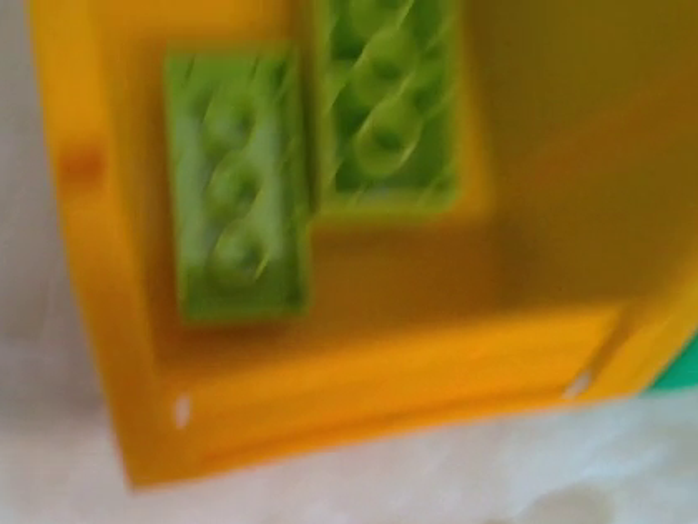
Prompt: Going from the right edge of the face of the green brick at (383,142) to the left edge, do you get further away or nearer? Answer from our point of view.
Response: nearer

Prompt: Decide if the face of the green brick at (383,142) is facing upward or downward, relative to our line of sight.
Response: up

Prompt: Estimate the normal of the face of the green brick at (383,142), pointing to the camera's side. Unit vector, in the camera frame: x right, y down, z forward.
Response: (0.29, -0.20, -0.93)

